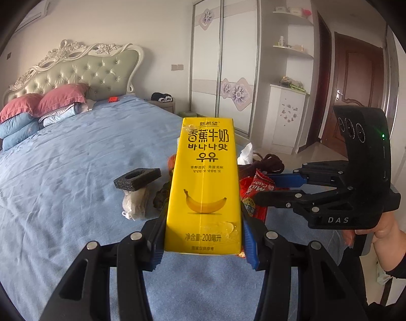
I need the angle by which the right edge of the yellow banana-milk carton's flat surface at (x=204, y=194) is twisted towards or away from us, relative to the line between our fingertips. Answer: 4 deg towards us
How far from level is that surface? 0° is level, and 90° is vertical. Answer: 24 deg
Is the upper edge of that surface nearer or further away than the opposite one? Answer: Further away
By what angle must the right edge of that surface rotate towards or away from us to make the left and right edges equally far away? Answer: Turn it 3 deg away from us
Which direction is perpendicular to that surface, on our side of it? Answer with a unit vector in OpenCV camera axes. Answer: (-0.06, -0.59, -0.80)
